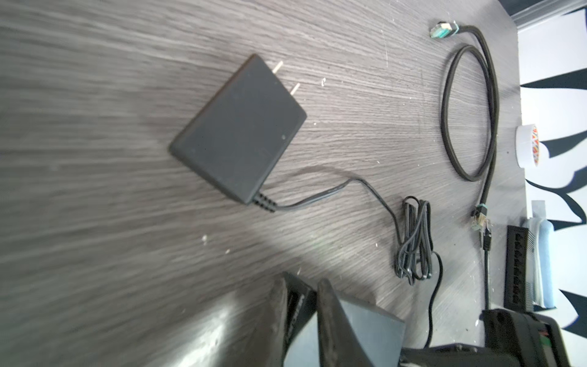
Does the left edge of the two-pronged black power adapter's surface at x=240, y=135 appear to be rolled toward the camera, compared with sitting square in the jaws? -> yep
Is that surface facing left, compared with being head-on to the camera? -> nope
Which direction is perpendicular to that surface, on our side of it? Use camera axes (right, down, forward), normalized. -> x=0.55, y=0.01, z=-0.83
